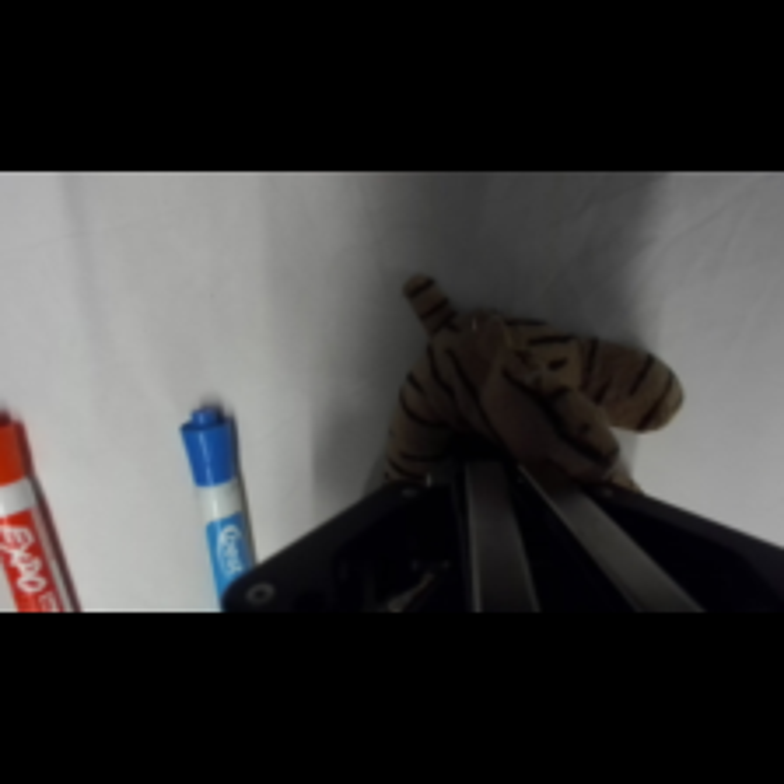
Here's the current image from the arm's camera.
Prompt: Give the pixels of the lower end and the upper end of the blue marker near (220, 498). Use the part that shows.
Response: (239, 590) and (202, 410)

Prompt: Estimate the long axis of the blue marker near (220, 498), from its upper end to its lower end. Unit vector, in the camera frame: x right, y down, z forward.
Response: [0.10, 0.98, 0.20]

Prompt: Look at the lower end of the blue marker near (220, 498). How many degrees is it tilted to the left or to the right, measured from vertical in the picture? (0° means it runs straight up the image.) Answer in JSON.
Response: {"direction": "right", "degrees": 12}

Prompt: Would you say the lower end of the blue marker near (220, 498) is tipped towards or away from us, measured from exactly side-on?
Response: Away

